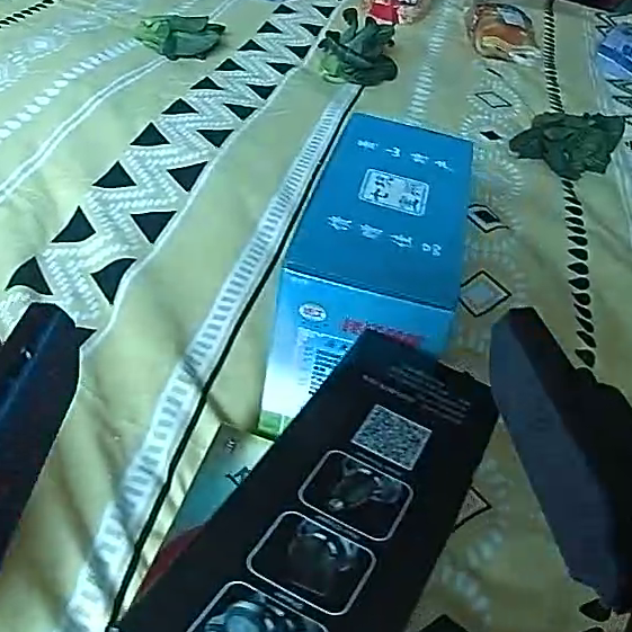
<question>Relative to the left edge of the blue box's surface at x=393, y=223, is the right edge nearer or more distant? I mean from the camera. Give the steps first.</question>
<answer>Normal (right, down, forward): [0.16, -0.72, -0.68]
Result: more distant</answer>
